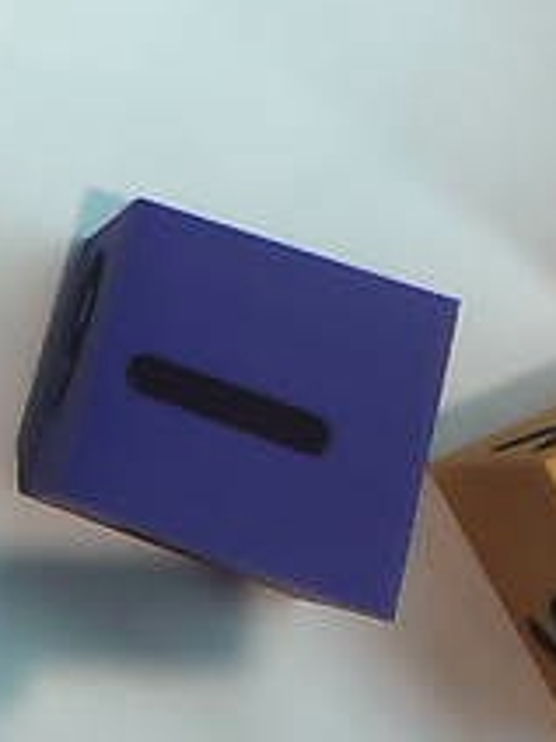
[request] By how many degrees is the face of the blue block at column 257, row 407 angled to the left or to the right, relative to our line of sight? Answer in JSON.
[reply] {"direction": "right", "degrees": 15}
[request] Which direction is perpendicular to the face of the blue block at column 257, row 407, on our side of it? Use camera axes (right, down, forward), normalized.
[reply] x=0.27, y=-0.08, z=-0.96
